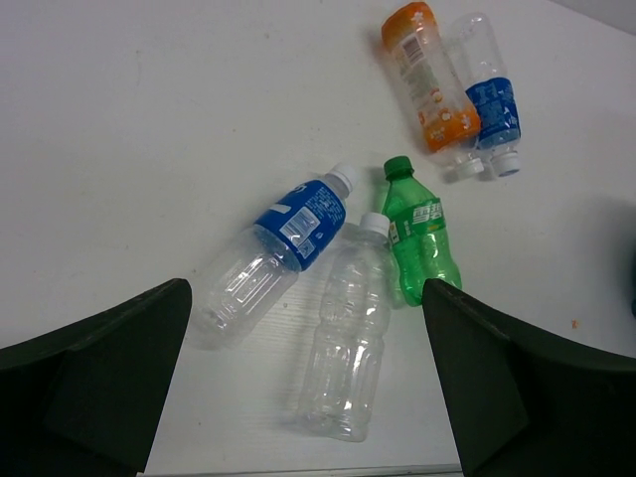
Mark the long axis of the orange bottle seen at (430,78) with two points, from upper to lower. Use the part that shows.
(402,7) and (455,144)
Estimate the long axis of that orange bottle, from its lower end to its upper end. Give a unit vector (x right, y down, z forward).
[-0.33, -0.94, 0.09]
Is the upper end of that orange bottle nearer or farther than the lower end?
Farther.
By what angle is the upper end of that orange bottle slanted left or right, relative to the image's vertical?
Left by 21 degrees.
